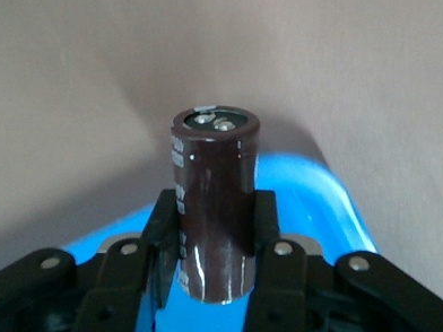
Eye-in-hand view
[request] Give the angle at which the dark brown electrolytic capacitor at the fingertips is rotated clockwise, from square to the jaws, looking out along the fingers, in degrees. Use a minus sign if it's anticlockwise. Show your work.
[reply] Ends: lower (215, 303); upper (216, 106)
Axis, upper to lower (right, down, forward): [0.00, 0.90, 0.43]
Fingers: [0.05, -0.31, 0.95]
Result: 2
